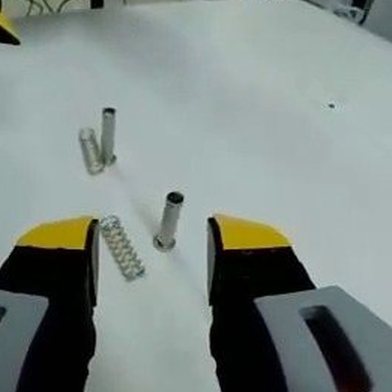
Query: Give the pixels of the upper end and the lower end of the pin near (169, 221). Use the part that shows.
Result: (176, 191) and (161, 251)
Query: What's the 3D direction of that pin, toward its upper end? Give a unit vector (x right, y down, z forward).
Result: x=0.18, y=-0.63, z=-0.75
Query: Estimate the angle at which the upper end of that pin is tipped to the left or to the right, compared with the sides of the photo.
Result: to the right by 14 deg
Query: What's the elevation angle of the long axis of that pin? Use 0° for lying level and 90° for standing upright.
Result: 89 deg
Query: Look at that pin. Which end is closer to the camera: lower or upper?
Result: the upper end
